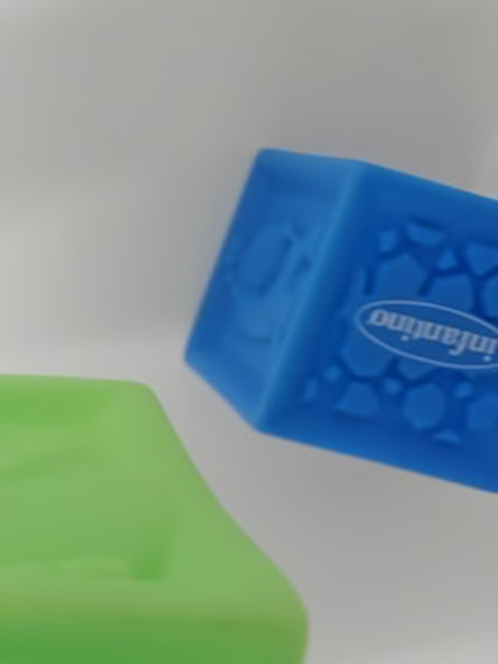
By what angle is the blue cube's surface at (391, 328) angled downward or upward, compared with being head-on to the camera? down by 13°
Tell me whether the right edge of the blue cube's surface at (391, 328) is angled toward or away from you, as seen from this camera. away
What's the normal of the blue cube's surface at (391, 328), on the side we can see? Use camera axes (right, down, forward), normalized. x=0.33, y=0.20, z=-0.92
